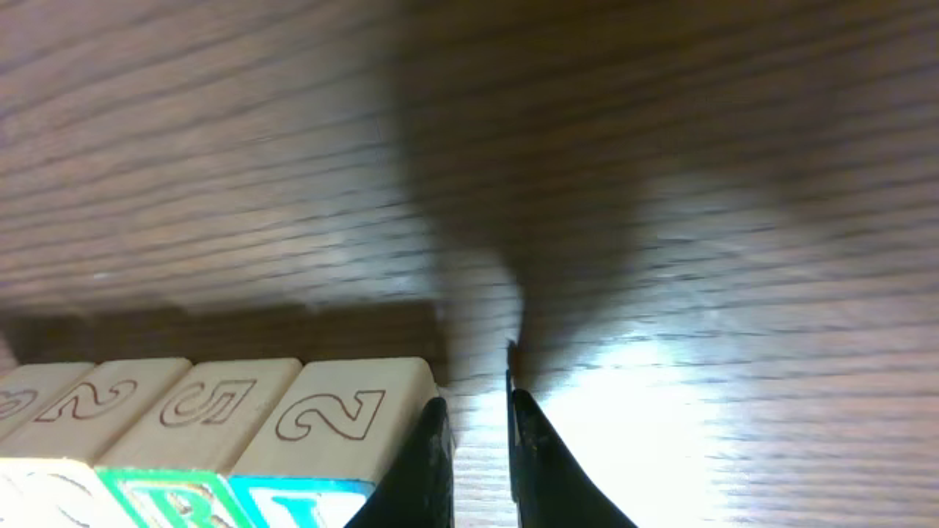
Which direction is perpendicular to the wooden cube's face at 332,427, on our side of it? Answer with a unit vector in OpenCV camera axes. x=-0.19, y=-0.79, z=-0.58
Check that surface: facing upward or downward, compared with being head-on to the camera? upward
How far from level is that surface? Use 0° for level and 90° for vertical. 81°
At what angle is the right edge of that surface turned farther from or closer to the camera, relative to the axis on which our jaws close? closer to the camera by 11°
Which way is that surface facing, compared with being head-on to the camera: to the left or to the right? to the left
